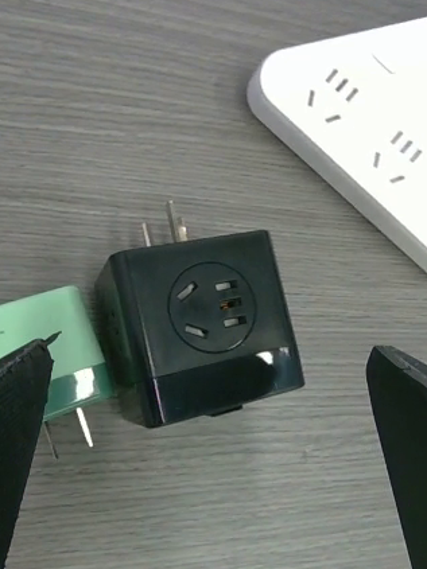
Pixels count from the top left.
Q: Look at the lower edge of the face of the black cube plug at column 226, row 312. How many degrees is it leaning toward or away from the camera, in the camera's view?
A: toward by 8 degrees
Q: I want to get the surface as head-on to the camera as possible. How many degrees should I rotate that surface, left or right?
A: turn it left by 19 degrees
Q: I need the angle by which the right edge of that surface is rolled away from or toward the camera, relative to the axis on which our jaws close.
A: away by 18 degrees
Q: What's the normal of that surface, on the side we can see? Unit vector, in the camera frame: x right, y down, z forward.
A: x=0.29, y=-0.18, z=-0.94
